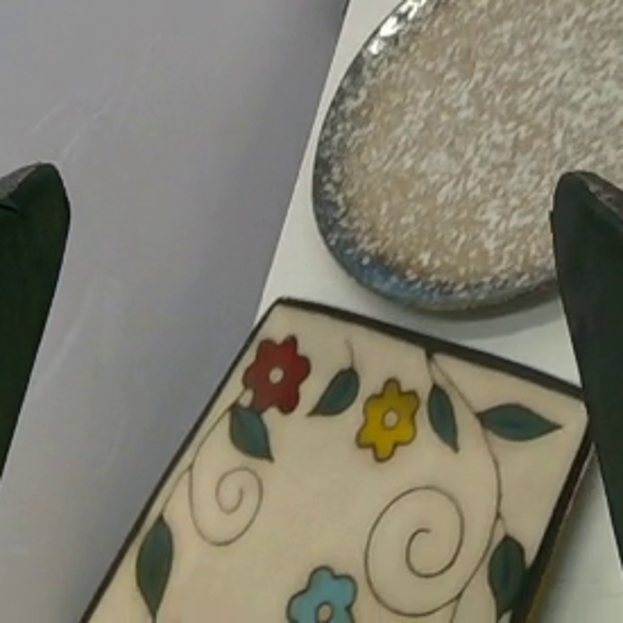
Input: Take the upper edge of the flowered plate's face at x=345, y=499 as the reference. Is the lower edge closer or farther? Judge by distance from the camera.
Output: Closer.
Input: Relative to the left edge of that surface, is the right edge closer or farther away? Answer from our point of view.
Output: Closer.
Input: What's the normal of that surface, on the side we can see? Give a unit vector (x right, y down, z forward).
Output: [-0.62, -0.46, -0.63]
